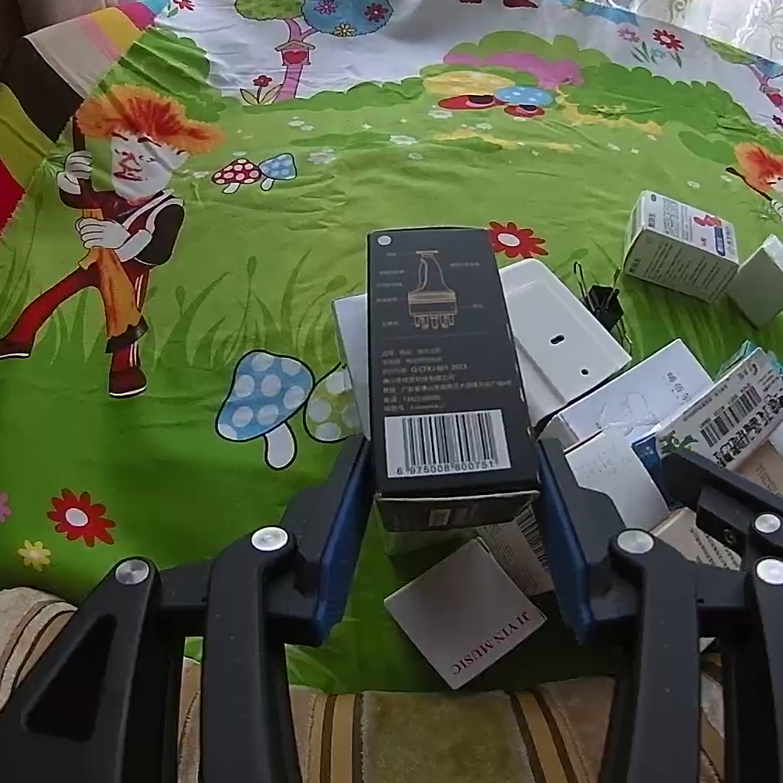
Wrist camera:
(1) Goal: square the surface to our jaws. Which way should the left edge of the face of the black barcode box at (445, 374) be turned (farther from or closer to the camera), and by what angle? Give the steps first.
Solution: Normal (right, down, forward): [-0.09, -0.48, -0.87]
Line between the fingertips: [0.99, 0.01, -0.11]
Result: 0 deg
